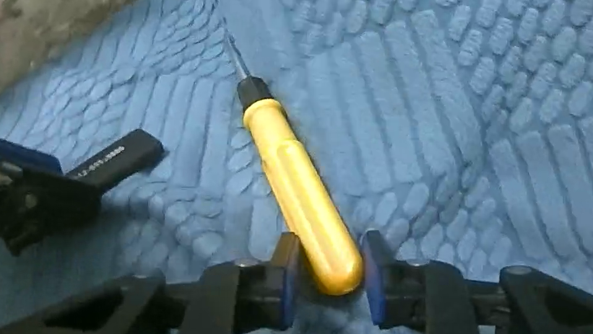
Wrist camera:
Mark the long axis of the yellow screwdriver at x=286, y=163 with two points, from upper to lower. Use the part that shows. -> x=225, y=33 and x=349, y=292
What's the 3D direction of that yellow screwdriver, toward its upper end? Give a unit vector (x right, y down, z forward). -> (-0.33, -0.66, 0.67)
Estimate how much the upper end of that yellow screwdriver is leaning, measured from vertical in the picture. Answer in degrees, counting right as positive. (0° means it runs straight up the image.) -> -26
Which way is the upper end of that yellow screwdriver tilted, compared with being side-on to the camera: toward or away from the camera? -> Away from the camera.
